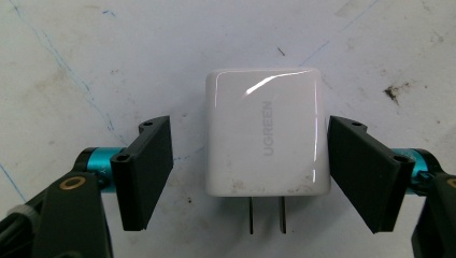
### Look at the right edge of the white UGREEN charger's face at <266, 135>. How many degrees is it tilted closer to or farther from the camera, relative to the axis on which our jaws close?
closer to the camera by 2 degrees

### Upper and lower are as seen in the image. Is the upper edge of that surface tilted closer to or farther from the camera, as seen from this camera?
farther from the camera

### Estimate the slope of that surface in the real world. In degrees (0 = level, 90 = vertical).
0 degrees

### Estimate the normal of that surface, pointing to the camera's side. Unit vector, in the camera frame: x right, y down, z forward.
(-0.04, -0.17, -0.98)

